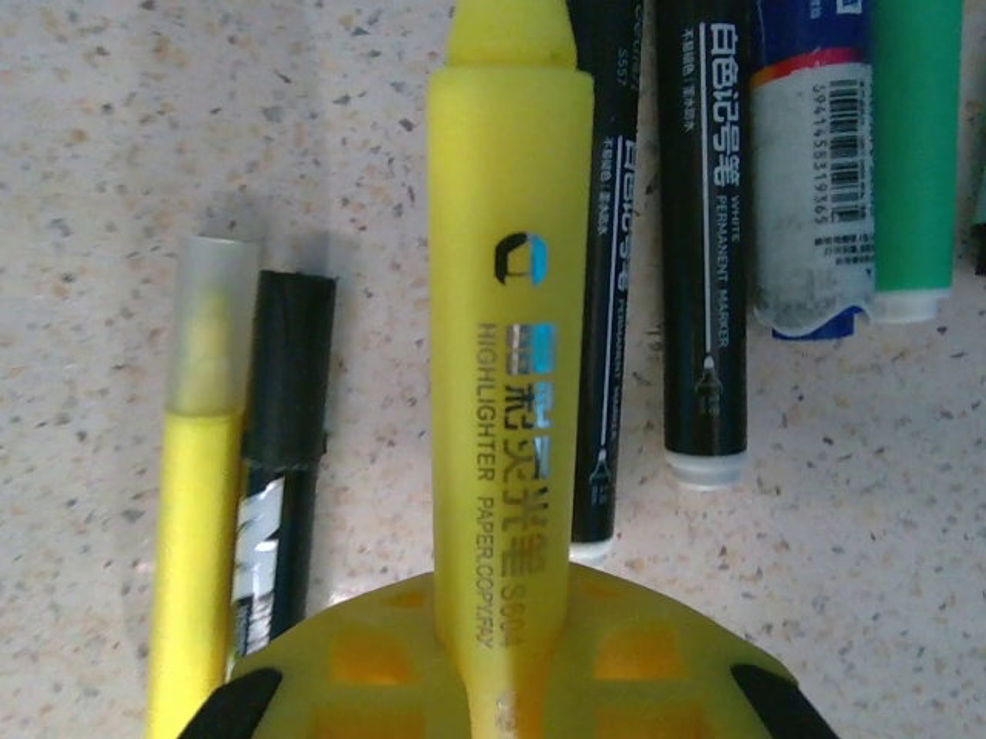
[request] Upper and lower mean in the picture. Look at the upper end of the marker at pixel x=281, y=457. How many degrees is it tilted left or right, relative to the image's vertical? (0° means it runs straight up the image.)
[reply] right by 5 deg
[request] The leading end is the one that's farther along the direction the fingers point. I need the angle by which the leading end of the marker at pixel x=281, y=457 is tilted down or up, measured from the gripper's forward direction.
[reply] up by 70 deg
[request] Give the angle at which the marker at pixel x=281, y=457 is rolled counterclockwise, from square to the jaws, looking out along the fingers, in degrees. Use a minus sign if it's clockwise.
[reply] -9
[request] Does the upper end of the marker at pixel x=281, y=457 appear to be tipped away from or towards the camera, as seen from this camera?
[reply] towards the camera
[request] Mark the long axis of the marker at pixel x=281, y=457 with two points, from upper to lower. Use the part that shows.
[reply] x=299, y=274 and x=264, y=657
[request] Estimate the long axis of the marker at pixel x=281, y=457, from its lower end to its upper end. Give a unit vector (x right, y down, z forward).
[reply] x=0.13, y=-0.99, z=-0.10
